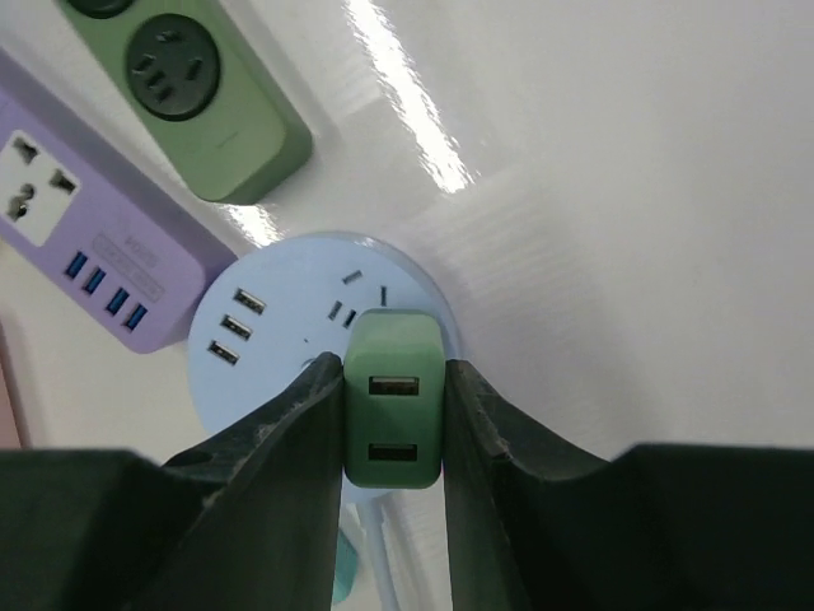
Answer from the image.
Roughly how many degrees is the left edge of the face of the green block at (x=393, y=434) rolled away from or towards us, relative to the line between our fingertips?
Away from us by 1°
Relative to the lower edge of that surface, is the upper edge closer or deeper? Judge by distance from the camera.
Closer
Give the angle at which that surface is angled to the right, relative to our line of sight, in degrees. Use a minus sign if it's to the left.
-2
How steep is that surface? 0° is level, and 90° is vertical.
7°
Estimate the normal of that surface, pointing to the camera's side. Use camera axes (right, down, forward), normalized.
[-0.01, 0.17, -0.98]
